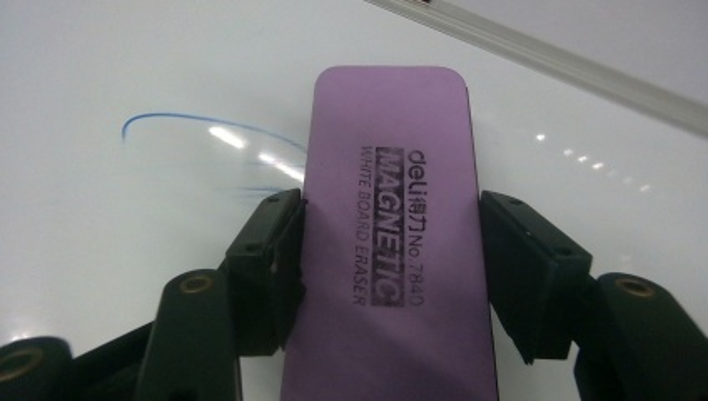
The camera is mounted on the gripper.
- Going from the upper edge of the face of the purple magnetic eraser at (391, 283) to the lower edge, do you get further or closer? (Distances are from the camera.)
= Closer.
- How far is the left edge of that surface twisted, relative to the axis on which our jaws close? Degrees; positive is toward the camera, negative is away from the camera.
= -3
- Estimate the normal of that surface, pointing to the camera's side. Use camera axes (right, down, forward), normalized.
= (-0.05, -0.36, -0.93)
